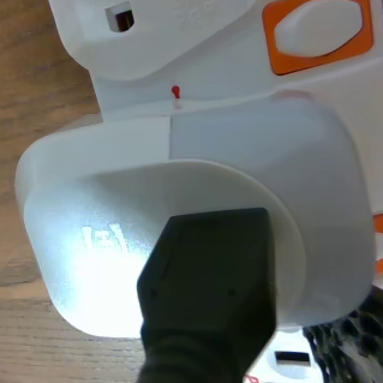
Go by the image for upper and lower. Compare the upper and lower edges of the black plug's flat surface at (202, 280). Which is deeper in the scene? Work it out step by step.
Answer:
Normal (right, down, forward): [-0.15, -0.93, -0.33]
Result: Upper
